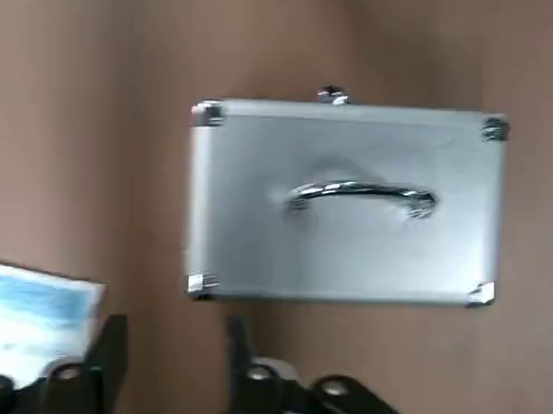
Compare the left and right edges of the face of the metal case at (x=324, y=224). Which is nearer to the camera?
Left.
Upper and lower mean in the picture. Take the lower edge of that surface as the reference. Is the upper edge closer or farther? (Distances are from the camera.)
Closer.
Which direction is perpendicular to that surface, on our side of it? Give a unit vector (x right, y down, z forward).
[0.23, 0.12, -0.97]
